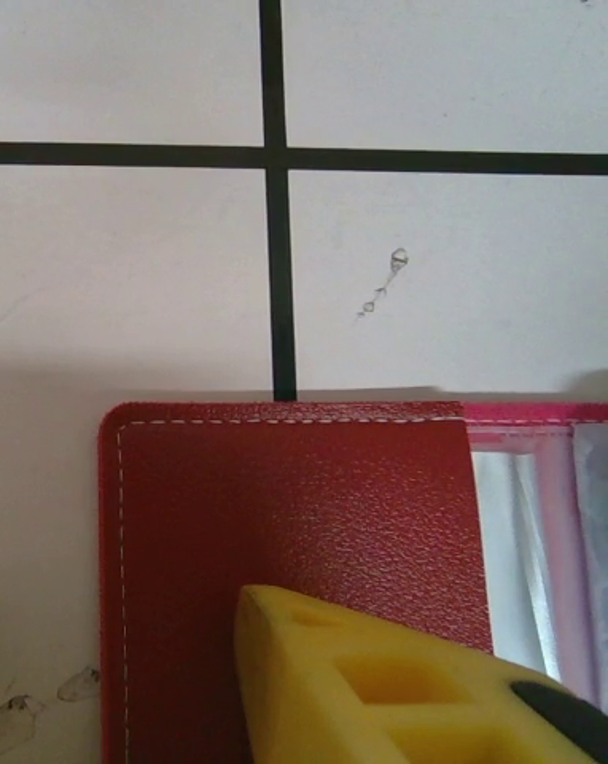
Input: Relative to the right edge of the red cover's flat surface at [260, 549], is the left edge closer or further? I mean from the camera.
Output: Closer.
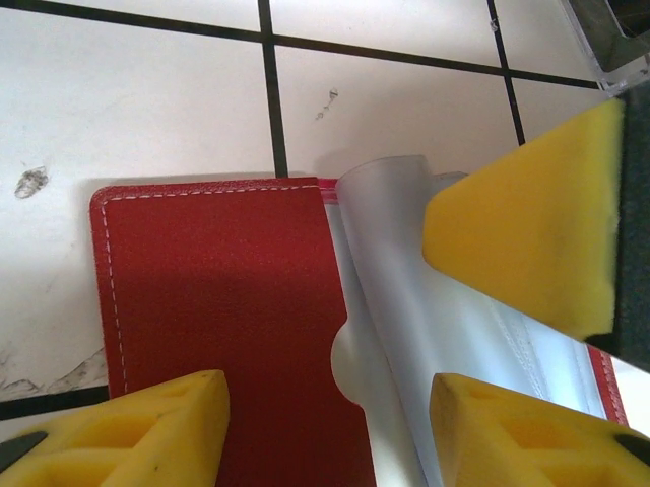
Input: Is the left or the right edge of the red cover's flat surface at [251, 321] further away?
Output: Right.
